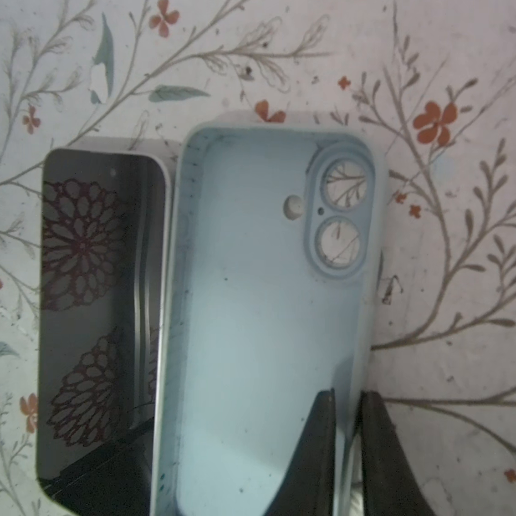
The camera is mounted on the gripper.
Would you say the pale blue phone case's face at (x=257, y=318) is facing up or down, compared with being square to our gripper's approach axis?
Up
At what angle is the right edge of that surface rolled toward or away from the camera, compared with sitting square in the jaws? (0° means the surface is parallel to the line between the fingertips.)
Toward the camera by 17°
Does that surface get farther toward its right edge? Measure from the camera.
No
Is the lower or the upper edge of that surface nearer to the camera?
The upper edge
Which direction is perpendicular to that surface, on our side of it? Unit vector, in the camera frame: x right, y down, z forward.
(-0.54, 0.07, -0.84)
